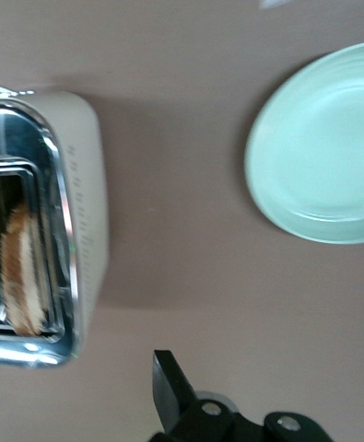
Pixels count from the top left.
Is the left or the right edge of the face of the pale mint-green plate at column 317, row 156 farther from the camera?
right

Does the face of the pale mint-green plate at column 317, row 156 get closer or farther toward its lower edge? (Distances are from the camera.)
farther

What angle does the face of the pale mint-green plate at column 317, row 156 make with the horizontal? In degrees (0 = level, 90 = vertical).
2°

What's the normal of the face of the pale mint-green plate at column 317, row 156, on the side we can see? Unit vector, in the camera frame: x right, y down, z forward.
[0.09, 0.36, -0.93]

